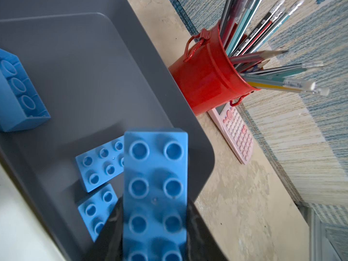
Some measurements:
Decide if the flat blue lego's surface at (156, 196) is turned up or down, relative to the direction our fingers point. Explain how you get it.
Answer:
Normal (right, down, forward): (0.10, 0.10, -0.99)
Fingers: (-0.12, -0.54, 0.83)
Result: up
